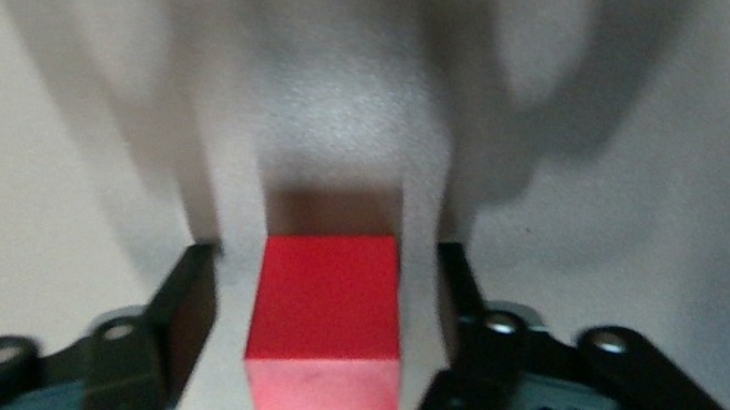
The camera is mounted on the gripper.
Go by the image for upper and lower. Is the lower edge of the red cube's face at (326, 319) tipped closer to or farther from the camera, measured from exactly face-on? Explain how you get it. Normal (right, down, forward): [0.02, -0.77, -0.64]
Result: closer to the camera
